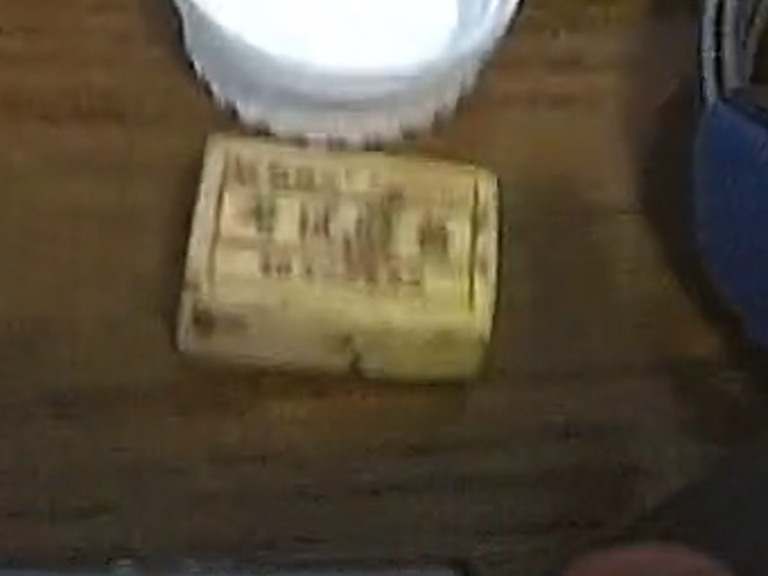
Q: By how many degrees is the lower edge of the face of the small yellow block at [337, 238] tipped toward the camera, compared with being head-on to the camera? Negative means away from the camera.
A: 37
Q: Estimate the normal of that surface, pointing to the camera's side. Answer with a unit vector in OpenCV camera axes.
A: [0.14, -0.58, -0.80]
